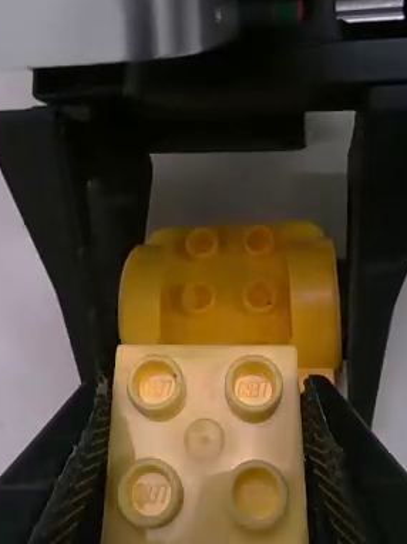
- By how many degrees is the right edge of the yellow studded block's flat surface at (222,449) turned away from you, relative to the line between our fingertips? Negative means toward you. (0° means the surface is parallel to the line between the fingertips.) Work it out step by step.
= Normal (right, down, forward): [-0.06, -0.41, -0.91]
Line between the fingertips: [1.00, -0.01, 0.01]
Result: -4
